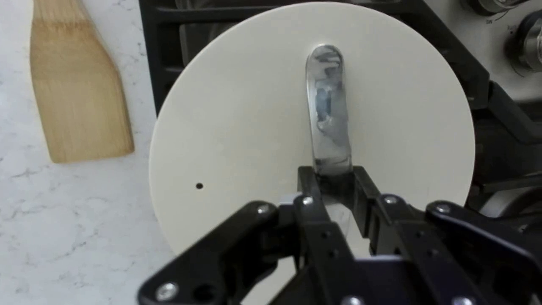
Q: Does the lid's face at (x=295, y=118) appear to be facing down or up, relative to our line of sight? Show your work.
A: Normal (right, down, forward): x=0.06, y=0.24, z=-0.97
Result: down
